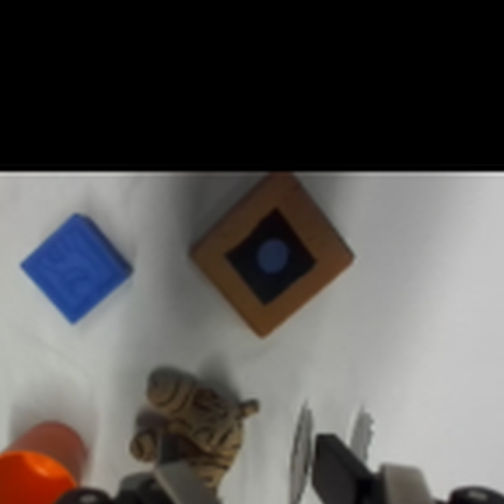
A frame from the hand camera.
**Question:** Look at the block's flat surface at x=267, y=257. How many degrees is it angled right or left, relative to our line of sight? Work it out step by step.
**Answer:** Normal (right, down, forward): (0.20, 0.01, -0.98)
Result: Right by 14°

